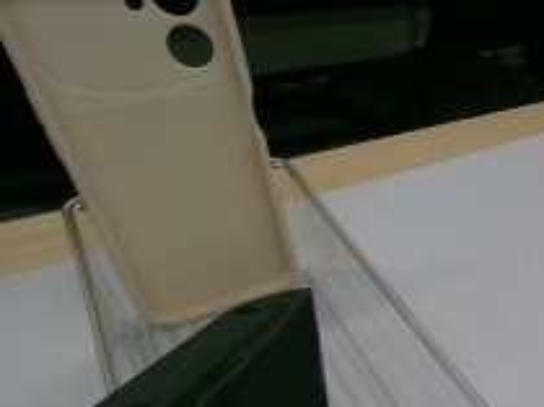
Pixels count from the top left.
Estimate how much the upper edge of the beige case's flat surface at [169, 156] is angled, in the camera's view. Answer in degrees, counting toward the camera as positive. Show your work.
Normal (right, down, forward): [0.24, 0.33, -0.91]
Result: 16
